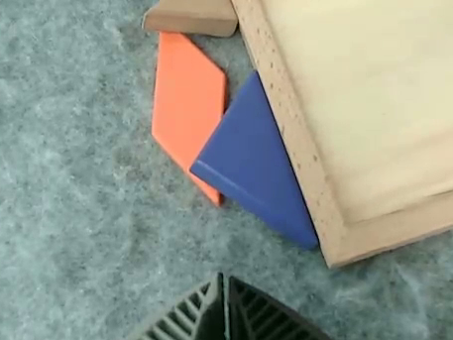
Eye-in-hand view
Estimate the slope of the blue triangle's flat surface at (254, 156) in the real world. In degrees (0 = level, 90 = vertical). 2 degrees
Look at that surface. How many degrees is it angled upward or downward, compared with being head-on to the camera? 20 degrees upward
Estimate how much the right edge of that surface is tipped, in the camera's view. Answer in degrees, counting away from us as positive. -1
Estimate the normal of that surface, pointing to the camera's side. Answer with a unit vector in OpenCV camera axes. (-0.07, -0.32, -0.95)
